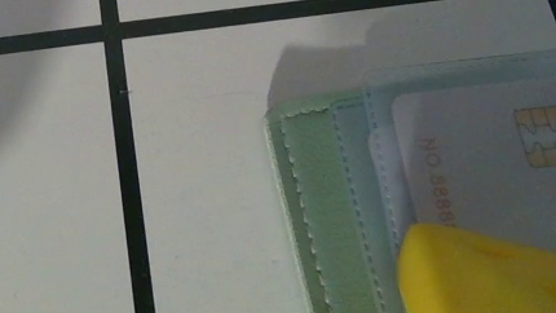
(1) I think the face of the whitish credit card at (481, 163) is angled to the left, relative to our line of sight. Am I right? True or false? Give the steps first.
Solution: Normal (right, down, forward): [0.20, -0.10, -0.98]
Result: False.
